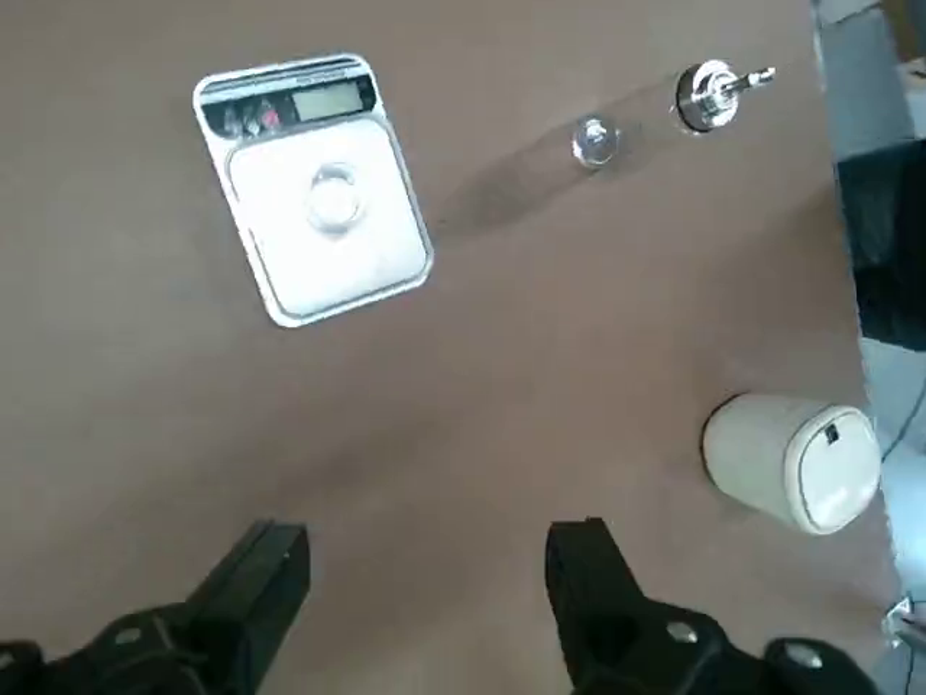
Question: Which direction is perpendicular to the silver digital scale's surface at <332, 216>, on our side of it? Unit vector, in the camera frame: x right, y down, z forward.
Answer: (0.34, 0.12, -0.93)

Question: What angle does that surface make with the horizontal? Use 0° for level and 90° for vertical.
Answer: 3°.

